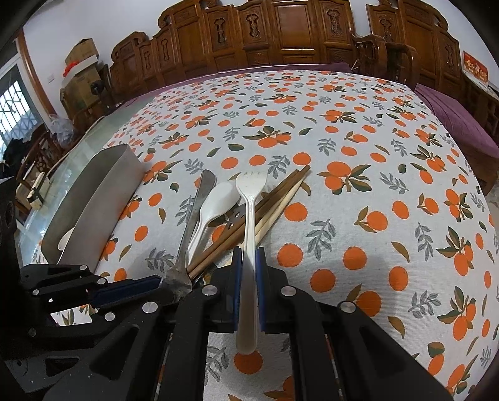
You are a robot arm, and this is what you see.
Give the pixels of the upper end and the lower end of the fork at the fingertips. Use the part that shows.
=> (250, 171) and (248, 354)
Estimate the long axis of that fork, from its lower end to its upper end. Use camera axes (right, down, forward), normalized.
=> x=0.01, y=-0.74, z=0.67
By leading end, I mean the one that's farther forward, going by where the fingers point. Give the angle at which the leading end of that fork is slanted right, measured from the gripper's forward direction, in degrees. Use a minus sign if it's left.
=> 1
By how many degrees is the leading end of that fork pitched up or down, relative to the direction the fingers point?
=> 35 degrees up.
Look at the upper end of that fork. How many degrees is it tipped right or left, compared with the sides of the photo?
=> 0 degrees.
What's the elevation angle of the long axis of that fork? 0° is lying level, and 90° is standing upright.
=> 4 degrees.
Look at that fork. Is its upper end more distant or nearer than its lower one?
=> More distant.
